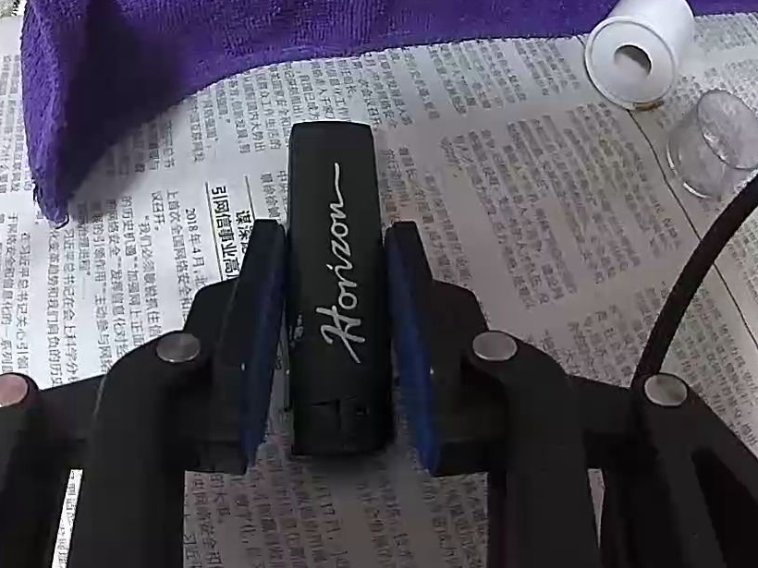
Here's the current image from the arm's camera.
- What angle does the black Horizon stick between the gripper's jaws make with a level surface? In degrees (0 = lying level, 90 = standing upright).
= 1 deg
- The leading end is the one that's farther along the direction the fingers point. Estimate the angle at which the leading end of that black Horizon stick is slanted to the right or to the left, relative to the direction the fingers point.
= 4 deg left
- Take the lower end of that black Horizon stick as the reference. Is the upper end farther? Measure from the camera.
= Yes
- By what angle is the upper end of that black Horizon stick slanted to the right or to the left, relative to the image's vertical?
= 4 deg left
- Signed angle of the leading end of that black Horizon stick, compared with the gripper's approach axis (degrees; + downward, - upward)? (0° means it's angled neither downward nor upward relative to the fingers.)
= -36
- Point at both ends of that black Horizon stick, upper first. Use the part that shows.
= column 328, row 121 and column 349, row 458
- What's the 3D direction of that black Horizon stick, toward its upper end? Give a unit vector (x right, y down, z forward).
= x=-0.09, y=-0.94, z=0.33
